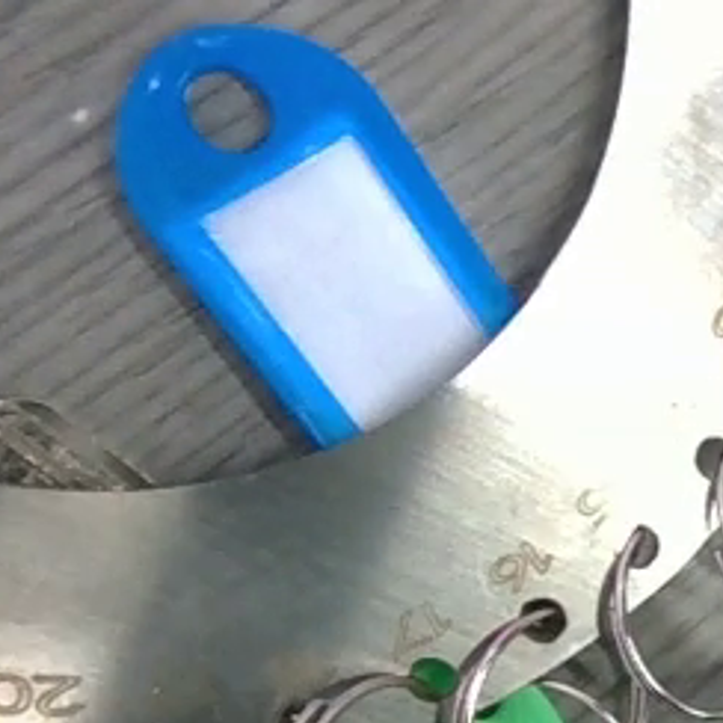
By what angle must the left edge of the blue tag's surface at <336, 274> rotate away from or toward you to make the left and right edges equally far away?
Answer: turn it away from me by 5°
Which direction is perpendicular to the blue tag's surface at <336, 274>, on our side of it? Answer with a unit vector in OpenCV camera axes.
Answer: [0.09, 0.02, -1.00]
